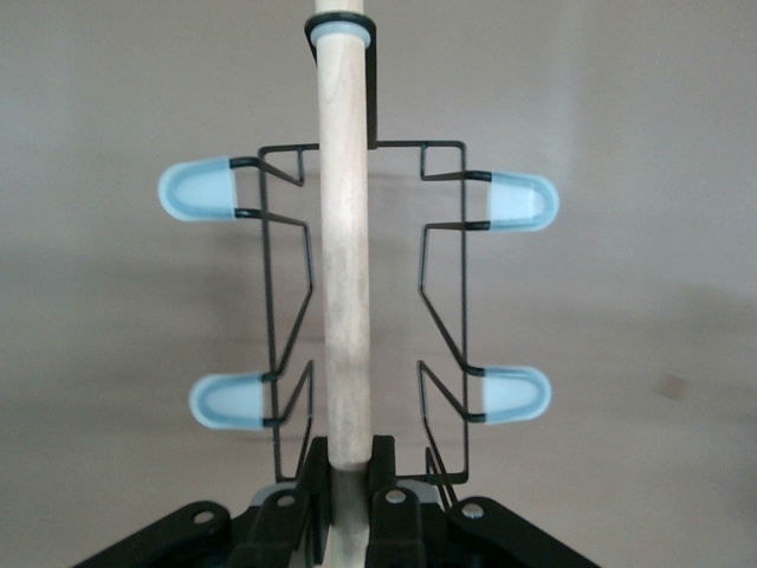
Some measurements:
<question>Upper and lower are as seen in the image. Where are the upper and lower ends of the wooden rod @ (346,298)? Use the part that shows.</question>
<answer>(340,33) and (352,567)</answer>
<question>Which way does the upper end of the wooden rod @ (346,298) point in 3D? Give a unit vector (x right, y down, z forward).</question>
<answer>[-0.02, -1.00, -0.07]</answer>
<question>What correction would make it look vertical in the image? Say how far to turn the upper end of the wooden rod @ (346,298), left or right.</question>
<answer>Turn it right by 1 degree.</answer>
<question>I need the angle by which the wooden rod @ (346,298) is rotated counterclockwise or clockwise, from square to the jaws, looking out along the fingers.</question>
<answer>0 degrees.</answer>
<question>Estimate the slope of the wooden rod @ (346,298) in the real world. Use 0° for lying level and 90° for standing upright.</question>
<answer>4 degrees.</answer>
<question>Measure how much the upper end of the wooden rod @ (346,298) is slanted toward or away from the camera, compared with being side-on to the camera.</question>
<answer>Toward by 8 degrees.</answer>
